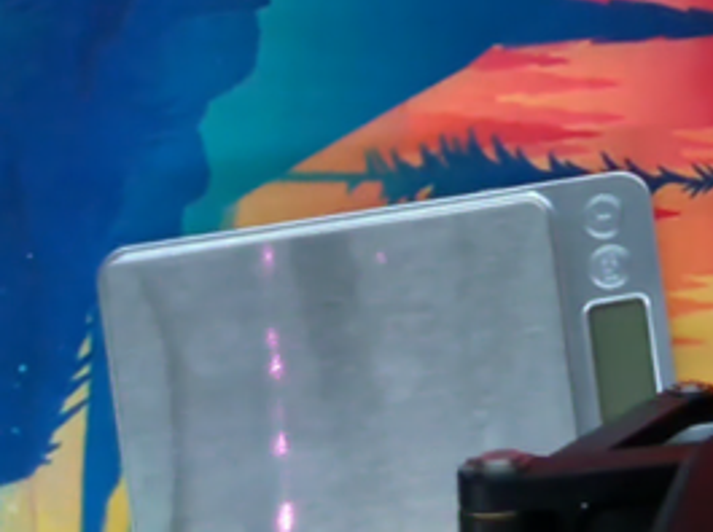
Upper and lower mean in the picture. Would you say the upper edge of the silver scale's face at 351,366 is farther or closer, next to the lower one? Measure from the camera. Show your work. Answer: Normal (right, down, forward): x=-0.23, y=0.11, z=-0.97
Result: Closer
